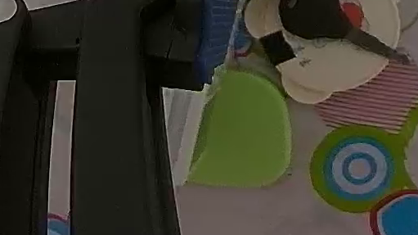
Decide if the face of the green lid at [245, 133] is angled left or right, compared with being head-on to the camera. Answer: Left
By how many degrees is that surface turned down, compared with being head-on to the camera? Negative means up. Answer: 14
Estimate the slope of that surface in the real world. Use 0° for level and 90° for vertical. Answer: 1 degree
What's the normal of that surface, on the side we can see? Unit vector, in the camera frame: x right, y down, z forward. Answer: (-0.34, 0.20, -0.92)
